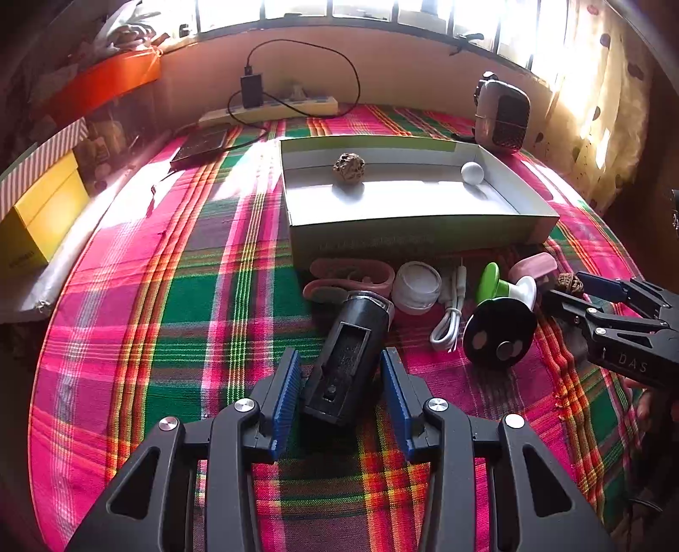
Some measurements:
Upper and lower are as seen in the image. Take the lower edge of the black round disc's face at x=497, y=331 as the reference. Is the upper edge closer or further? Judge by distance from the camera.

Closer

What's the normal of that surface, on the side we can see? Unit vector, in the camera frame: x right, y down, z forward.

x=-0.11, y=0.16, z=-0.98

